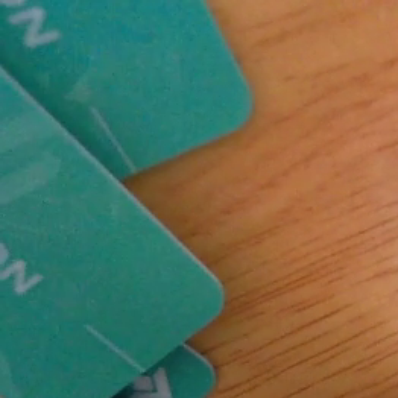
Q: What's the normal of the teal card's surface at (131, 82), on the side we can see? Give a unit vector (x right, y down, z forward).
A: [-0.02, 0.26, -0.97]
